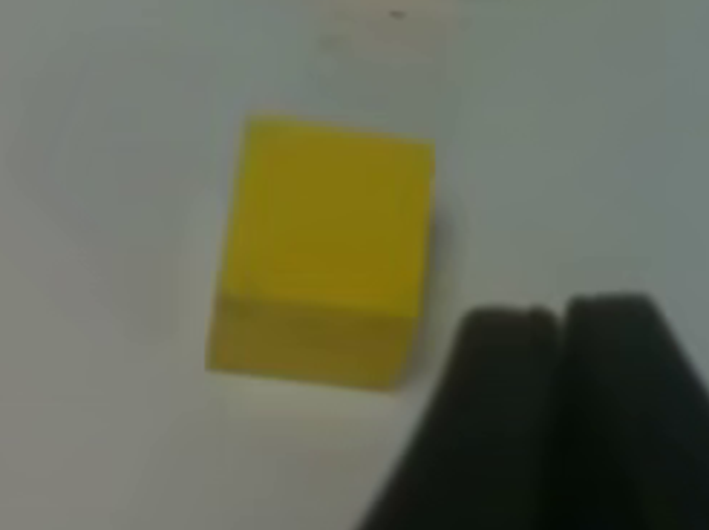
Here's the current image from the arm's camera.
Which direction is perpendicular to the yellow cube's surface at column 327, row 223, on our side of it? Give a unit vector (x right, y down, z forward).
x=0.18, y=-0.35, z=-0.92

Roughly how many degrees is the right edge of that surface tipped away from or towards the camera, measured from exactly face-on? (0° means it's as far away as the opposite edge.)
away by 10 deg

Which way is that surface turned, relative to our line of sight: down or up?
up

